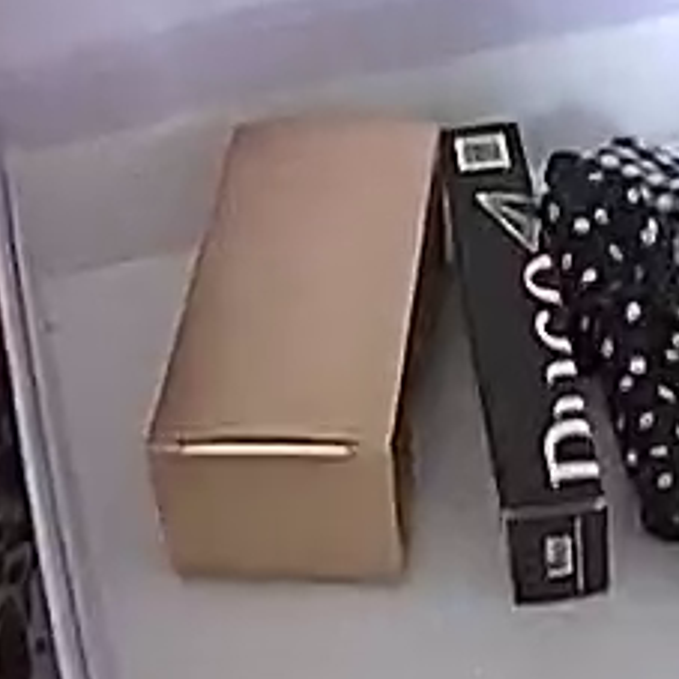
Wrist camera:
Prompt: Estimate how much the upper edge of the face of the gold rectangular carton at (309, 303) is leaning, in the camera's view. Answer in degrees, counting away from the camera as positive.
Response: 50

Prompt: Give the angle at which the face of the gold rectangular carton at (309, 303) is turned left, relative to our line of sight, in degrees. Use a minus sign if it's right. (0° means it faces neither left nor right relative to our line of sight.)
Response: 8

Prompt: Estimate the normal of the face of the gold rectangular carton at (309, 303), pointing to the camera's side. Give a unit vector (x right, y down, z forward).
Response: [-0.08, -0.75, -0.66]

